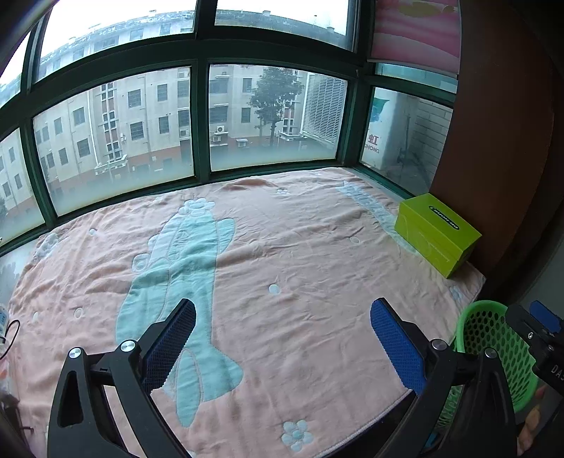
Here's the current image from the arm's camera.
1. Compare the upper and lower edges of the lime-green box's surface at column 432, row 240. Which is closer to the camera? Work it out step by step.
Normal (right, down, forward): (-0.93, 0.25, -0.28)
Result: the upper edge
